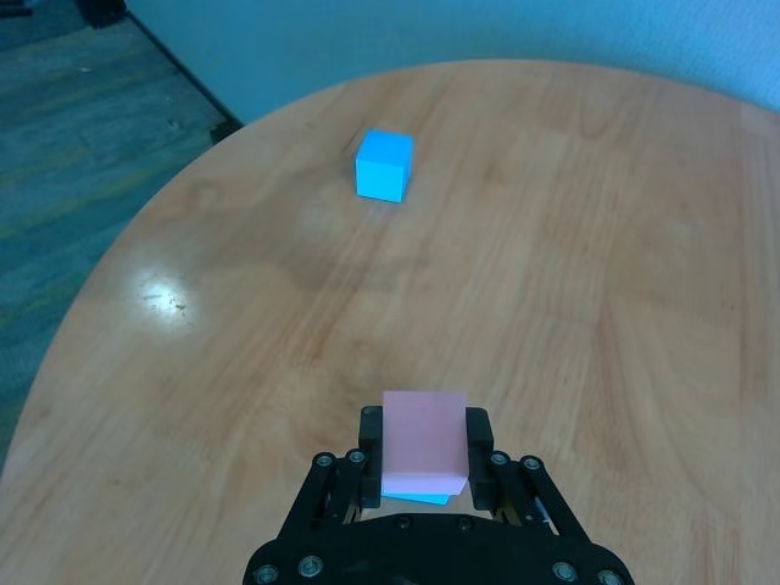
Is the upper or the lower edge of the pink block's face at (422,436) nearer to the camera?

lower

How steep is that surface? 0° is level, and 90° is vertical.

6°

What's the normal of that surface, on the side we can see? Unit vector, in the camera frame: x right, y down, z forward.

(-0.02, -0.65, -0.76)

